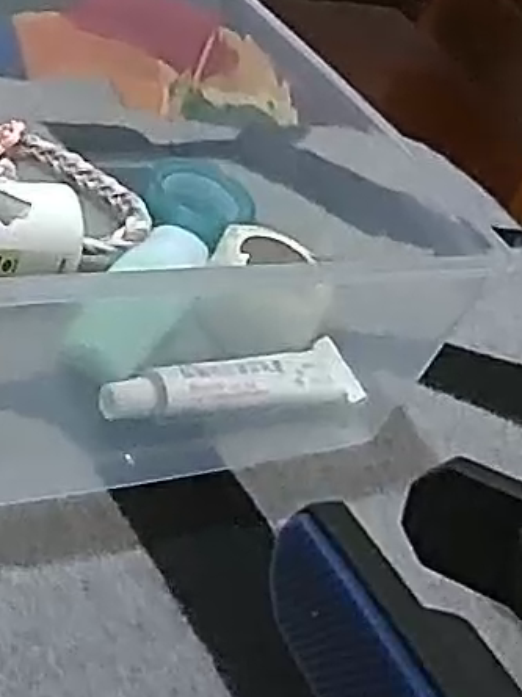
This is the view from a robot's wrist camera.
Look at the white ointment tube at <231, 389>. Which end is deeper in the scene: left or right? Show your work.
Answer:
Ends: right <363, 371>; left <98, 405>
Axis, left to right (right, down, forward): x=0.78, y=-0.08, z=0.62
Result: The right end.
